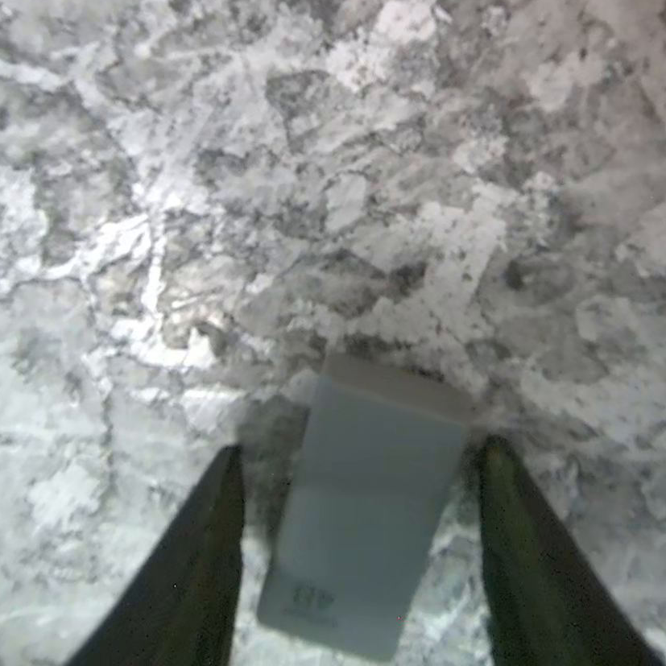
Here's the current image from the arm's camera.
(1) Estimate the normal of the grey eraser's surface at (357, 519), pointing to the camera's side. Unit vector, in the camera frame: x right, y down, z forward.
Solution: [-0.08, 0.42, -0.91]
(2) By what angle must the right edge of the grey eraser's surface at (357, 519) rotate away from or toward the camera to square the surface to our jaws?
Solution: turn it 1° away from the camera
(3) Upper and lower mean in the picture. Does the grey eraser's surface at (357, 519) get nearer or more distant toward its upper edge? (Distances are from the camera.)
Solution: nearer
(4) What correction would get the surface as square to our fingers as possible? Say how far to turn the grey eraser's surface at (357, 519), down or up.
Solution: turn it 17° down
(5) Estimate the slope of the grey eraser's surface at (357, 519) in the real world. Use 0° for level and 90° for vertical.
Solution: 1°
